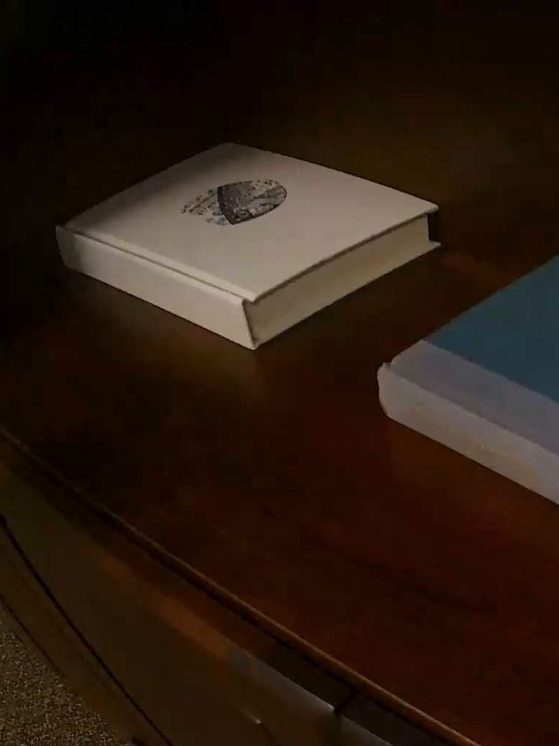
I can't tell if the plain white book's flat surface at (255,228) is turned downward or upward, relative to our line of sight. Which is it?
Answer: Up
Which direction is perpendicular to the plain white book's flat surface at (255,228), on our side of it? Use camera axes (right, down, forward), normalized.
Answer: x=-0.20, y=-0.81, z=-0.55
